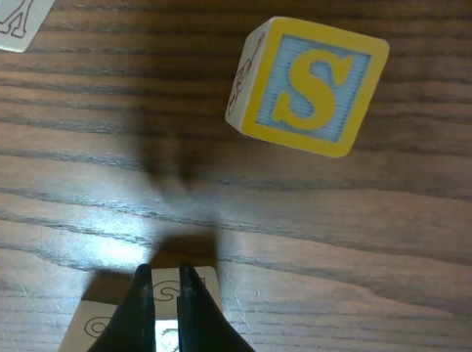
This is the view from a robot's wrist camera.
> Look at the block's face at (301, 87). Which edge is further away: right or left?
The right edge.
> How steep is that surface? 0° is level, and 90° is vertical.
0 deg.
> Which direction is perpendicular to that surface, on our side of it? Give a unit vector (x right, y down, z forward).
[0.16, 0.27, -0.95]
